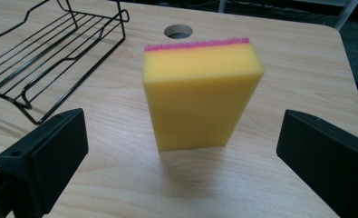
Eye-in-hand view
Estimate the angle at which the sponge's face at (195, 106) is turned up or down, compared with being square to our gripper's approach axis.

down by 39°

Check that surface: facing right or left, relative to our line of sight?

right

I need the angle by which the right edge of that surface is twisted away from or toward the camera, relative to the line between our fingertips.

away from the camera by 4°

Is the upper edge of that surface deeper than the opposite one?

no

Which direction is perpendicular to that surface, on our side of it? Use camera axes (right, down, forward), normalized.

x=0.10, y=0.84, z=-0.54

